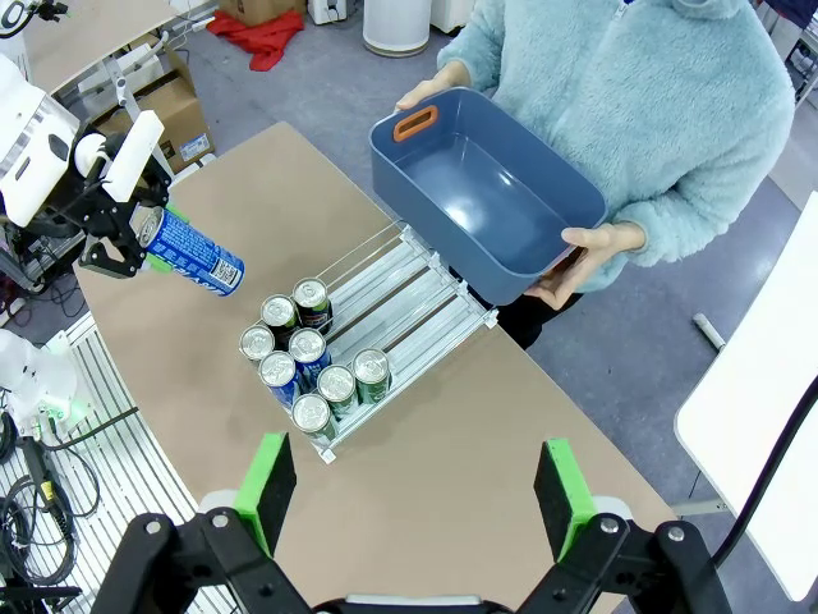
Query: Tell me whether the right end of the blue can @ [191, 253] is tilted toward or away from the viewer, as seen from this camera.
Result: Away from the viewer.
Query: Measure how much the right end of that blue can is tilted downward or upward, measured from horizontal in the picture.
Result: Downward by 32 degrees.
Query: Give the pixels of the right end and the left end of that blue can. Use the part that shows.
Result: [239, 283] and [143, 223]
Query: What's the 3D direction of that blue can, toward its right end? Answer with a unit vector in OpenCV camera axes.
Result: [0.39, 0.36, 0.85]
